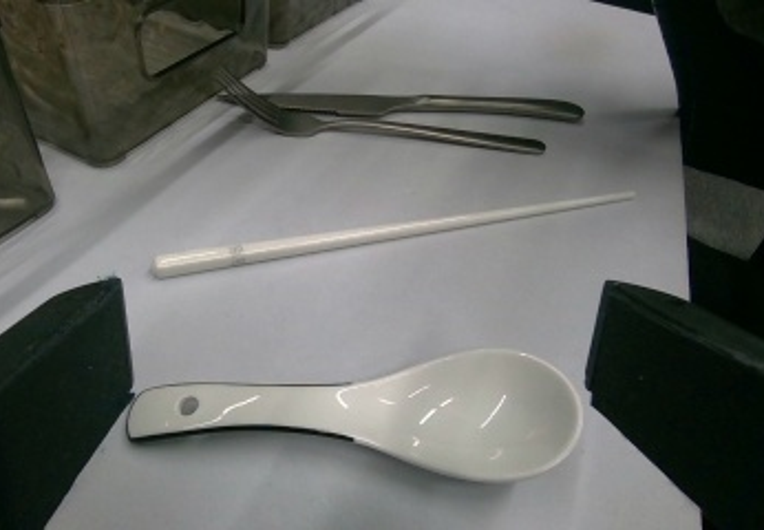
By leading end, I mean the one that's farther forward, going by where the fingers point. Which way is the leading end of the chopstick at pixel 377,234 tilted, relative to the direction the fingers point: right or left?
Right
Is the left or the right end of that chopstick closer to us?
The left end
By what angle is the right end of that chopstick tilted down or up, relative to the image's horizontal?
Up by 9 deg
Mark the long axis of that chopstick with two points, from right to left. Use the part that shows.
635,195 and 150,268
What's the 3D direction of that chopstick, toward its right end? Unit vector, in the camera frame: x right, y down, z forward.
(0.90, -0.16, 0.40)
